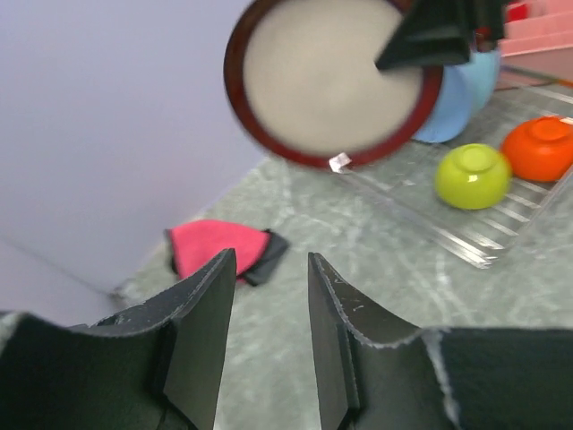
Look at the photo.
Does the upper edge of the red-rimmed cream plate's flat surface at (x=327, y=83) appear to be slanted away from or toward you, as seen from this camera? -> Toward me
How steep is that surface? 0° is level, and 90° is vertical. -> 74 degrees
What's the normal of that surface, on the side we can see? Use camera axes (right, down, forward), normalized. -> (-0.10, 0.65, -0.76)
